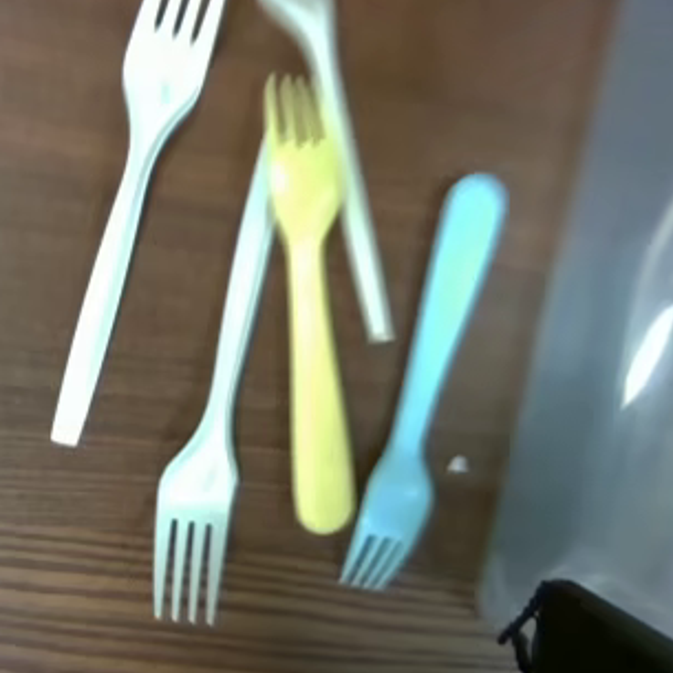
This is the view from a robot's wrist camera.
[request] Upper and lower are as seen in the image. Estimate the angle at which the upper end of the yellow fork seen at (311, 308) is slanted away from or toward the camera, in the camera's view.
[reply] Toward the camera by 1°.
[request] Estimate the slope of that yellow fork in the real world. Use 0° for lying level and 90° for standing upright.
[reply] 0°.
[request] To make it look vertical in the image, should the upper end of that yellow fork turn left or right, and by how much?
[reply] Turn it right by 4°.
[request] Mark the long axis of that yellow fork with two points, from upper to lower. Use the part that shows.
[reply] (295, 75) and (325, 533)
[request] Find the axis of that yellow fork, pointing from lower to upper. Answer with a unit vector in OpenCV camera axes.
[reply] (-0.06, -1.00, -0.06)
